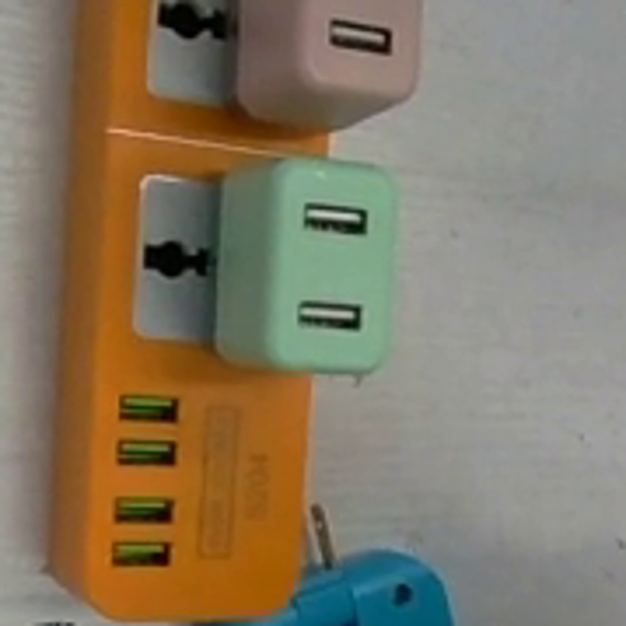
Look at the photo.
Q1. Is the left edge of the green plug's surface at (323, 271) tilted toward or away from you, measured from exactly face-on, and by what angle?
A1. Toward me by 19 deg.

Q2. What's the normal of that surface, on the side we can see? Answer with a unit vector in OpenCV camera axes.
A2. (0.32, 0.02, -0.95)

